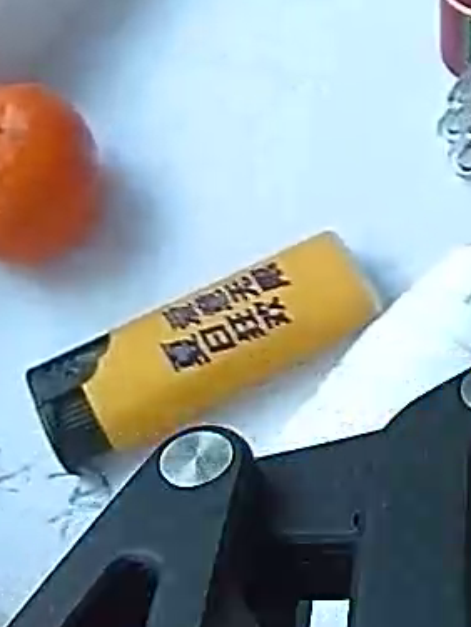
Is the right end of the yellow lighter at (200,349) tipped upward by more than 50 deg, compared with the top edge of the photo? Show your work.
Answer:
Ends: right (361,266); left (42,430)
Result: nope
